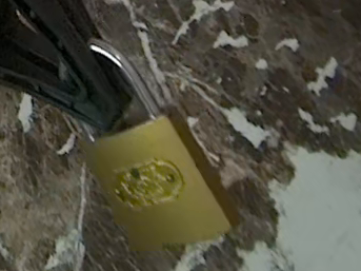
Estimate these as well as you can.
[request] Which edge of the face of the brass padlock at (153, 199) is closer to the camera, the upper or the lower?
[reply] Upper.
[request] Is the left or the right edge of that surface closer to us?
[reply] Right.
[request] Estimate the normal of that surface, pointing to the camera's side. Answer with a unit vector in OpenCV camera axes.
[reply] [-0.36, 0.38, -0.85]
